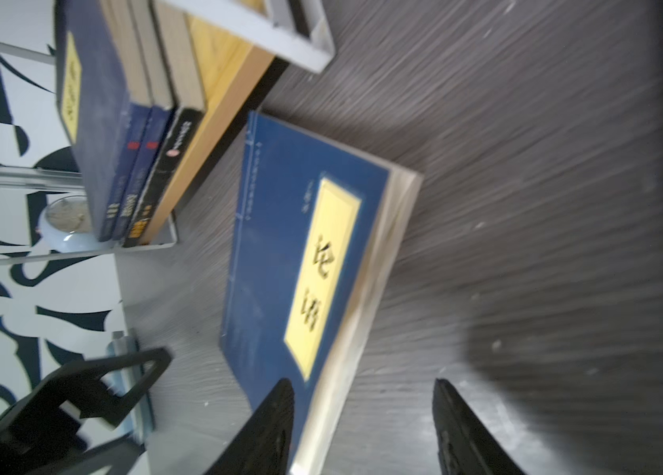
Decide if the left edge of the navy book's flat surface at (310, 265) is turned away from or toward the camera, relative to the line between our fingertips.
Away.

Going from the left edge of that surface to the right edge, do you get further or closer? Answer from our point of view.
Closer.

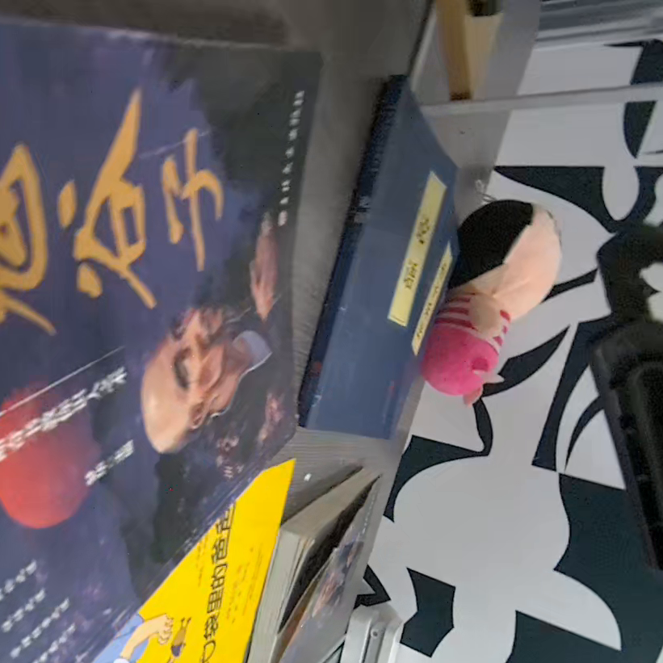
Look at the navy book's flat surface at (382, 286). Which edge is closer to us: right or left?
The left edge.

